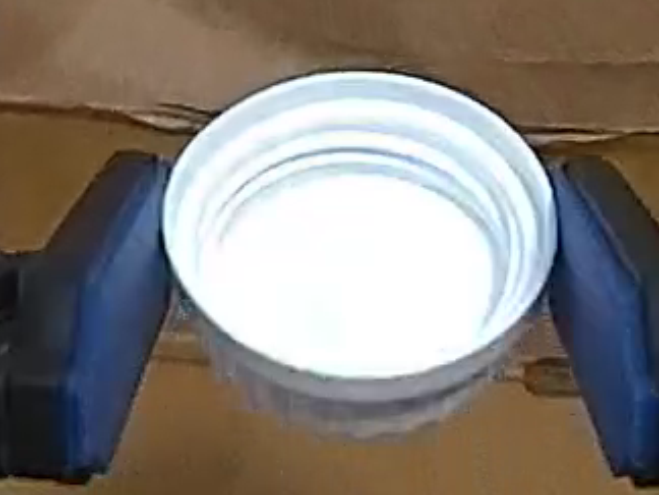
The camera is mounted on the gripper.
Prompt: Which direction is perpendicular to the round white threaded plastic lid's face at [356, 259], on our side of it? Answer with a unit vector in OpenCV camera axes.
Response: (0.05, -0.44, -0.90)

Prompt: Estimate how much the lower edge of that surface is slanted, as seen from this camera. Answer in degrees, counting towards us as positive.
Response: 26

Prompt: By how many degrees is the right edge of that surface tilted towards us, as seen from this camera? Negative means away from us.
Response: -4

